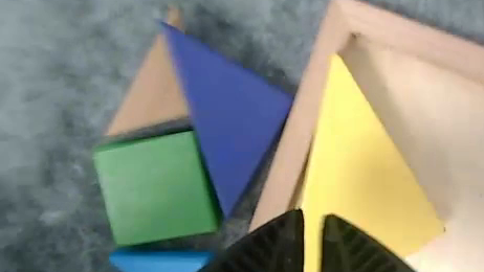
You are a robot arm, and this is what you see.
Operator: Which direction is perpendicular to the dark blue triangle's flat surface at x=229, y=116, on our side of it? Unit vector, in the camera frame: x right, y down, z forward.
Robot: x=-0.04, y=0.07, z=-1.00
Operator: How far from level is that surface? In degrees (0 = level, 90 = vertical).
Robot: 16 deg
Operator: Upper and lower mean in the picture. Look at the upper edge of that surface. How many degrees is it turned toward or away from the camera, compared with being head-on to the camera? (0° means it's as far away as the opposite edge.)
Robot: 2 deg toward
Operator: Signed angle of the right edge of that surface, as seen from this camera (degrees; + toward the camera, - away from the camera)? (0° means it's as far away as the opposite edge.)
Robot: 3
